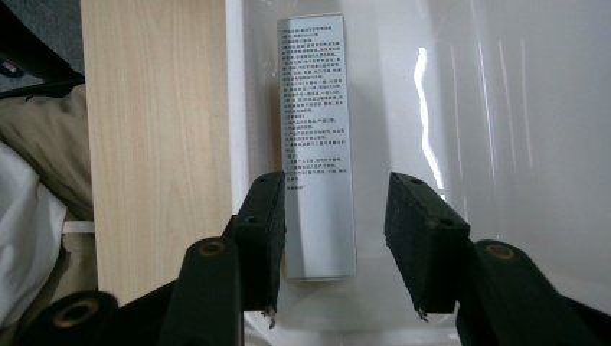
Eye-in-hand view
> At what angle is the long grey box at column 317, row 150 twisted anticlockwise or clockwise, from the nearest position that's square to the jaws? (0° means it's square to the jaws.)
4° anticlockwise
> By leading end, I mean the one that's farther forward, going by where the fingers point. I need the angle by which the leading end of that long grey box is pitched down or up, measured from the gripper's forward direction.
68° up
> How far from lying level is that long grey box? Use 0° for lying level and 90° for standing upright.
1°
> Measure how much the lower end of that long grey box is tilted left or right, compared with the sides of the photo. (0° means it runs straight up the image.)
3° right
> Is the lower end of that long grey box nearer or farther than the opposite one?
nearer
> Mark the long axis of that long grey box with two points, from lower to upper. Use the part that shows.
column 325, row 278 and column 310, row 16
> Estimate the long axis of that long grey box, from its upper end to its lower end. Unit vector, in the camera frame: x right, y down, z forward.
x=0.05, y=1.00, z=-0.08
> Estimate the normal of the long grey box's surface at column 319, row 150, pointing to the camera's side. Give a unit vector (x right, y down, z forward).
x=-0.05, y=-0.08, z=-1.00
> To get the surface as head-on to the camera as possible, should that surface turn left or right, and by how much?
turn it 1° right
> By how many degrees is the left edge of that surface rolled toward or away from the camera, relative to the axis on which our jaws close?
4° away
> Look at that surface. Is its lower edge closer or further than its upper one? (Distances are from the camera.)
closer
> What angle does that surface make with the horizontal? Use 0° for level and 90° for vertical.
1°
